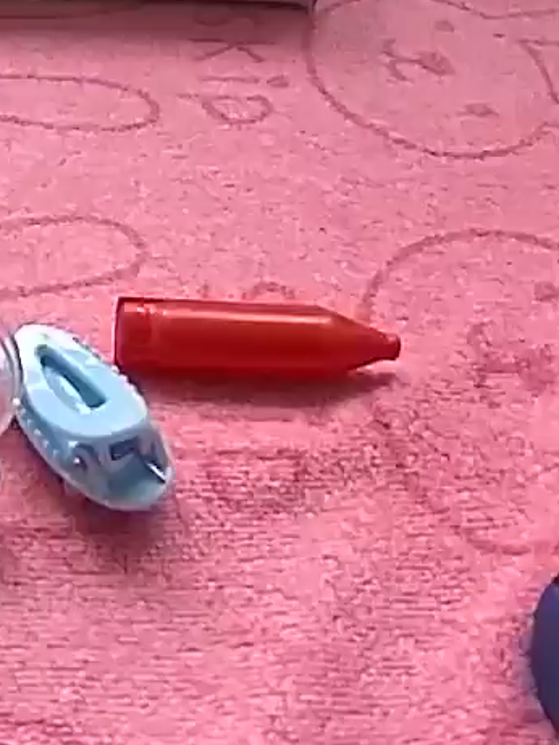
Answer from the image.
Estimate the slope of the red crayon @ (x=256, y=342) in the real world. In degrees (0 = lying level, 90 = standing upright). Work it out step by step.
Ends: left (x=113, y=333); right (x=399, y=351)
Axis, right to left (right, down, forward): x=-0.99, y=-0.06, z=-0.09
Up: x=0.10, y=-0.72, z=-0.68
Result: 1°.
